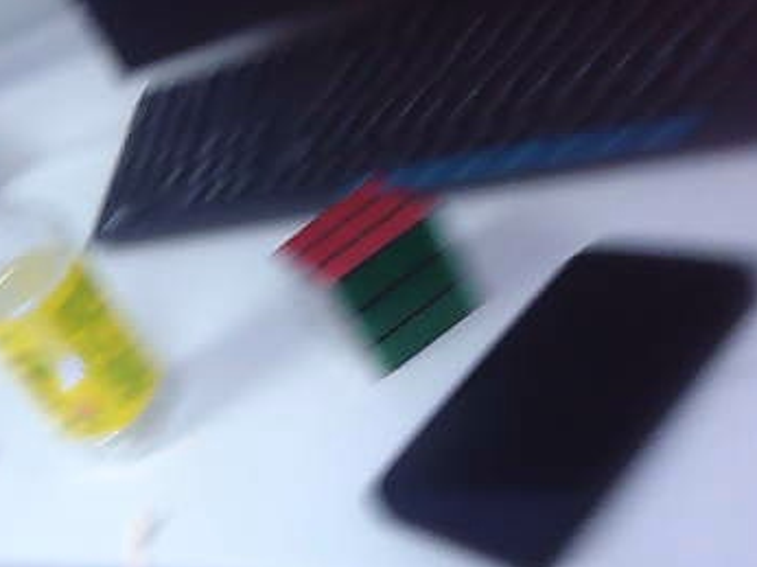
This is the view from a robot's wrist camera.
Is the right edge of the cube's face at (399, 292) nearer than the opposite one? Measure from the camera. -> no
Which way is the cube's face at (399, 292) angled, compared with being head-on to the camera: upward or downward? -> down
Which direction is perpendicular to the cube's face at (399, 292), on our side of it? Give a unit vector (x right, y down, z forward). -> (0.53, 0.29, -0.80)
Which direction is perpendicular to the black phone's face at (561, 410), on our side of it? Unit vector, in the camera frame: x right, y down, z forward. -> (-0.38, -0.76, -0.53)
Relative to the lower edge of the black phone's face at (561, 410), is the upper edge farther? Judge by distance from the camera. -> yes
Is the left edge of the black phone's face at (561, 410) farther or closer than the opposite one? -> farther
